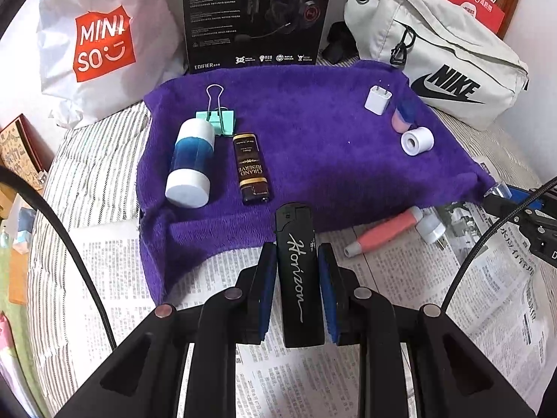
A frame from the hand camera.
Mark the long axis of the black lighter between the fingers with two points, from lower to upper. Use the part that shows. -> [304, 347] and [295, 202]
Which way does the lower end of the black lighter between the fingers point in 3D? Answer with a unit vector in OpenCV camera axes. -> x=0.03, y=0.92, z=-0.40
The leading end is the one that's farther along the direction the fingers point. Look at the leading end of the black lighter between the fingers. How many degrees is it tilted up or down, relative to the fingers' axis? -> up by 47 deg
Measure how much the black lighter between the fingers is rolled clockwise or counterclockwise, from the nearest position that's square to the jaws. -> counterclockwise by 5 deg
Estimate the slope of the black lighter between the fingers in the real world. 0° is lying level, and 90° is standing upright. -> 5 deg
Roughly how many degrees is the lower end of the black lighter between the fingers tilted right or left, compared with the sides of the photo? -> right by 4 deg
